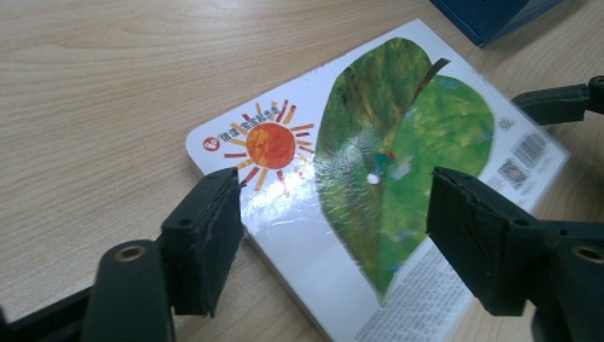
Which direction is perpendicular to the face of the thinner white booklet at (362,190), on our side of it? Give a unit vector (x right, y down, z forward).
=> [0.24, -0.44, -0.87]
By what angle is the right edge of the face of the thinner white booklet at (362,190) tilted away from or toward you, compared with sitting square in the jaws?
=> away by 14°
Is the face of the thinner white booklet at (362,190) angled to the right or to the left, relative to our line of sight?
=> right
